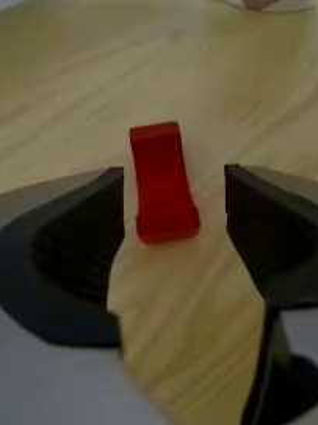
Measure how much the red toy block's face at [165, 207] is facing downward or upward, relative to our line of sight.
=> upward by 11 deg
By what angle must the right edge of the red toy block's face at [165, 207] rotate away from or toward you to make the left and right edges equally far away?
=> turn it away from me by 6 deg
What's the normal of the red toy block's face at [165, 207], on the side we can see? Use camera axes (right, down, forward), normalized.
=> (-0.12, -0.18, -0.98)
